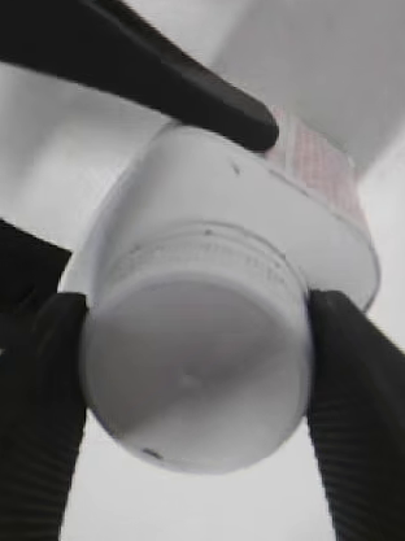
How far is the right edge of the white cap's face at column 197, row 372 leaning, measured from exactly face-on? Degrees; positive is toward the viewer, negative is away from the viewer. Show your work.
Normal (right, down, forward): [-0.08, 0.40, -0.91]
Result: 6
